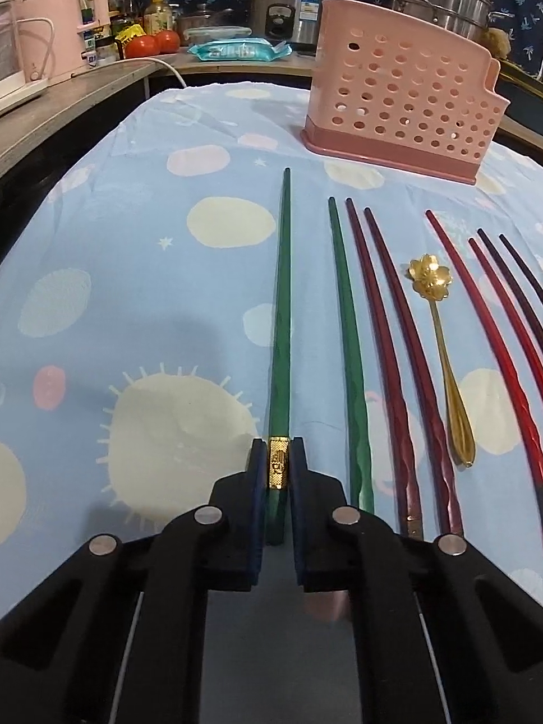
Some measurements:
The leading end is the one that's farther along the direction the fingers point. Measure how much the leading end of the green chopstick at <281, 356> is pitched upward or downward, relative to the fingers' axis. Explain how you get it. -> Ends: upper <286, 167>; lower <275, 544>
Axis, lower to upper (right, down, forward): (0.04, -0.85, 0.52)
Fingers: (0.01, -0.27, 0.96)
Result: 43° upward
